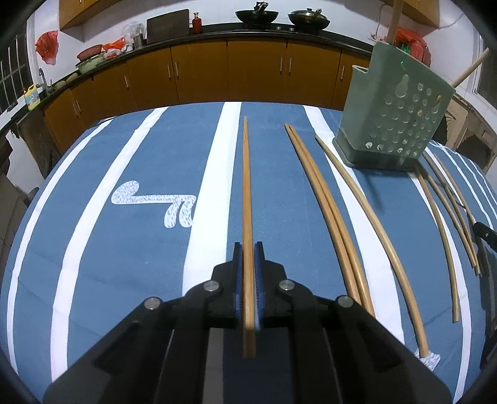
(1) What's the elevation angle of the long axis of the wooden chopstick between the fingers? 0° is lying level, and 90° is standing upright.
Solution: 3 degrees.
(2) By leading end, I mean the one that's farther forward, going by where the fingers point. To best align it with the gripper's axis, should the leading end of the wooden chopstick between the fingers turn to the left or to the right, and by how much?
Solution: Turn it to the right by 1 degree.
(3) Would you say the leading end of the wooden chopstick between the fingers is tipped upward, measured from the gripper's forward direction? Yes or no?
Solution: Yes.
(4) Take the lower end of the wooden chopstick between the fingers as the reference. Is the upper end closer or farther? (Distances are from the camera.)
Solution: Farther.
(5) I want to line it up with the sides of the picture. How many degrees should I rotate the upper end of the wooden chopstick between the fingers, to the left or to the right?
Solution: Turn it to the right by 1 degree.
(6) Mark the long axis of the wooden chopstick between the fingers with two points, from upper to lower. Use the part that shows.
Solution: [245, 116] and [250, 358]
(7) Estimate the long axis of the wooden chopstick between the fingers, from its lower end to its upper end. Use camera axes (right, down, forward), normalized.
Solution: [-0.02, -0.75, 0.66]
